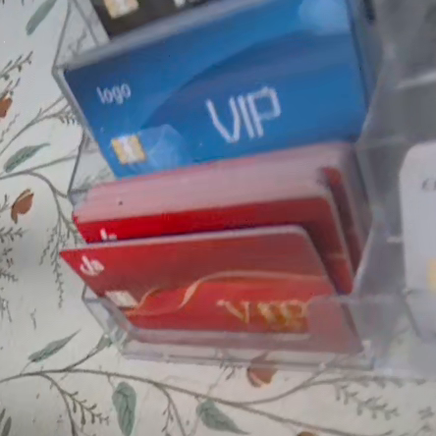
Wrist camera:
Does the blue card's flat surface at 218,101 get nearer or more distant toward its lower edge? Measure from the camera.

More distant.

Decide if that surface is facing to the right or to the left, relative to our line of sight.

Left.

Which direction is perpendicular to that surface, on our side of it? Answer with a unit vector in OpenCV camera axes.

(-0.43, 0.63, -0.64)

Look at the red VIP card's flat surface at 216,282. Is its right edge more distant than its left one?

No.

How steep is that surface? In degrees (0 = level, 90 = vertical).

87 deg.

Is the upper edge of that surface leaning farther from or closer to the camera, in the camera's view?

Closer.

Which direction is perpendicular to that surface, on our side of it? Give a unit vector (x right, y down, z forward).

(-0.32, 0.80, -0.52)

